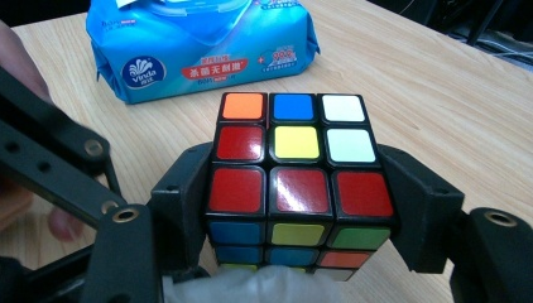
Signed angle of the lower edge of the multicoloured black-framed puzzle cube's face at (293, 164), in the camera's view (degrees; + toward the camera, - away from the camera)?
34
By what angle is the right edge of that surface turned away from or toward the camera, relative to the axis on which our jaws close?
0°
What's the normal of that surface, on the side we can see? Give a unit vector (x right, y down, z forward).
(0.02, -0.59, -0.80)
